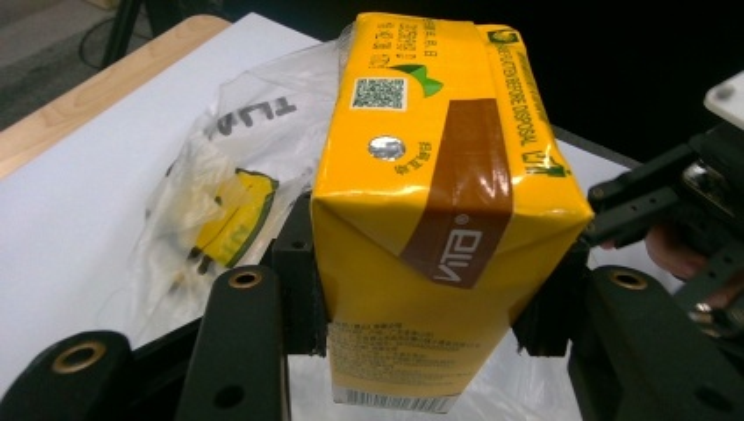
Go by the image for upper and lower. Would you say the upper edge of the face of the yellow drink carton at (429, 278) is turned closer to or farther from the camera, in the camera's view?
Closer

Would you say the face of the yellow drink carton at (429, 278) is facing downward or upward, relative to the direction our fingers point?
Down

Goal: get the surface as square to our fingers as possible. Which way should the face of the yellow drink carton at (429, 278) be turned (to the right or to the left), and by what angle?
Turn it 5 degrees right

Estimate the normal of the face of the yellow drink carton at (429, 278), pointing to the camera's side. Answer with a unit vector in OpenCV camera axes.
(-0.08, 0.72, -0.69)

